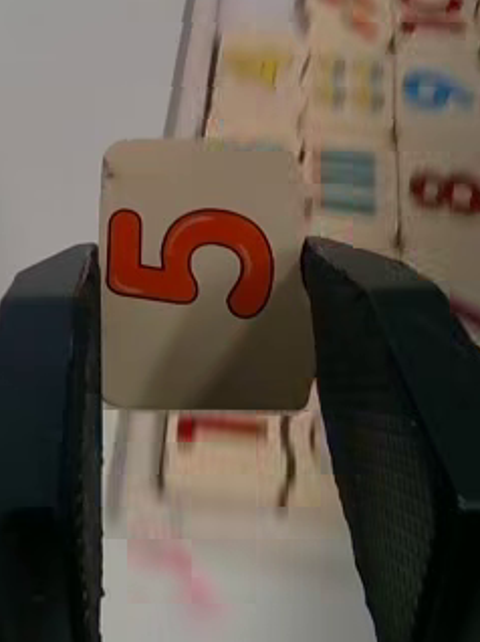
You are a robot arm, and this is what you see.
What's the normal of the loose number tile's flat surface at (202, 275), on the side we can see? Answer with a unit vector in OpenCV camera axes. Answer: (0.11, -0.23, -0.97)
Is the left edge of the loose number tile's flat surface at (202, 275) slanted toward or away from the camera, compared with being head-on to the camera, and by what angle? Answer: 4° toward.
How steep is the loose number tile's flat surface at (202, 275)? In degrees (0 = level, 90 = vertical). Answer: 11°.
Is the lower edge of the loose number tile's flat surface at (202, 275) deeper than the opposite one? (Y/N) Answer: N
